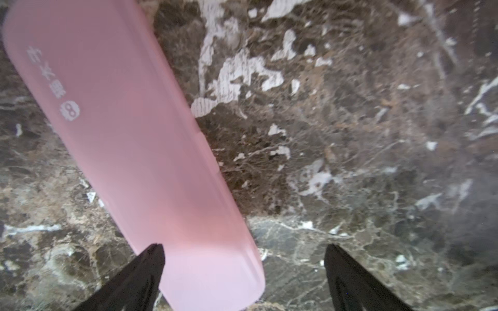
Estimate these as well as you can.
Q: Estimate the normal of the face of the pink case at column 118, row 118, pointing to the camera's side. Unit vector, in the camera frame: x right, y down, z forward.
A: x=0.04, y=0.21, z=-0.98
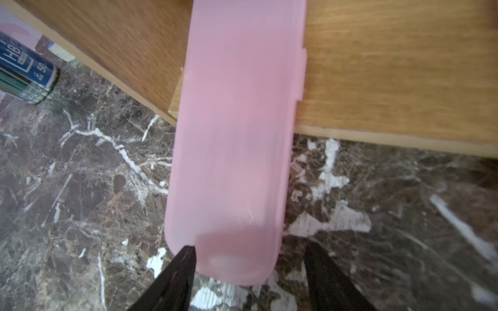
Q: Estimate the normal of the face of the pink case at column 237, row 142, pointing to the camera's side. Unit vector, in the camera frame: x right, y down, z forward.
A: x=-0.24, y=-0.09, z=-0.97
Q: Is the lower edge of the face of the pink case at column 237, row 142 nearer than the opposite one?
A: yes
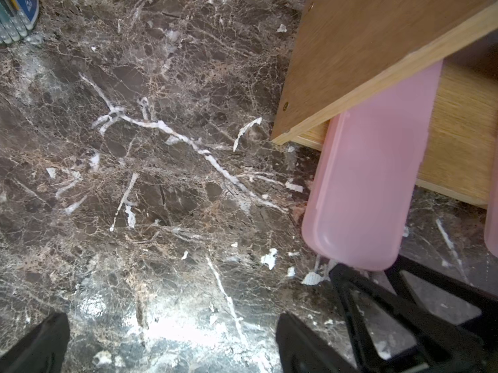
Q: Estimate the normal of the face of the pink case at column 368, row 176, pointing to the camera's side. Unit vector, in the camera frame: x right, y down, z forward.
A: x=0.30, y=-0.10, z=-0.95
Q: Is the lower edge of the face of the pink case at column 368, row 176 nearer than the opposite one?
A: yes
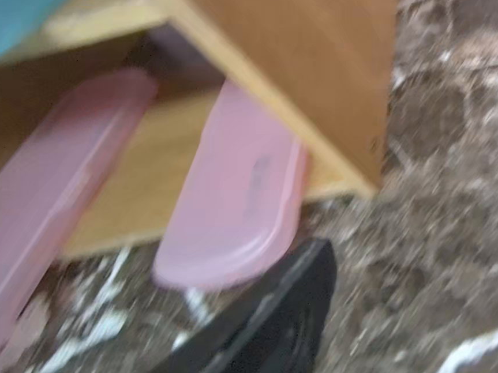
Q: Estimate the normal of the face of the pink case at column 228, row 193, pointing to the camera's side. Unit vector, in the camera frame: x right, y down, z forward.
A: x=-0.57, y=-0.46, z=-0.68
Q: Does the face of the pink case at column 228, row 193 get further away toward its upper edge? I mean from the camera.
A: yes
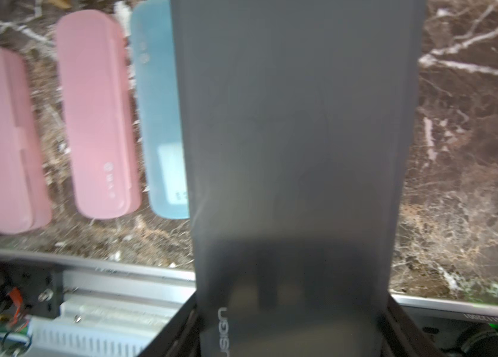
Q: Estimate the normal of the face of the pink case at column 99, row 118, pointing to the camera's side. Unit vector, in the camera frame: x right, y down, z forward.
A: x=-0.30, y=0.06, z=-0.95
